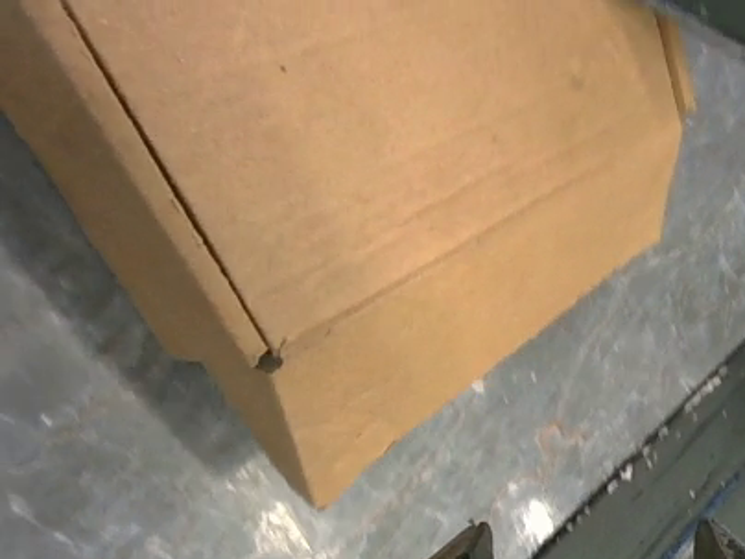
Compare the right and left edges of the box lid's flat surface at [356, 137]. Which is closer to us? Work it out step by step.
Normal (right, down, forward): (0.53, -0.03, -0.85)
Result: the left edge
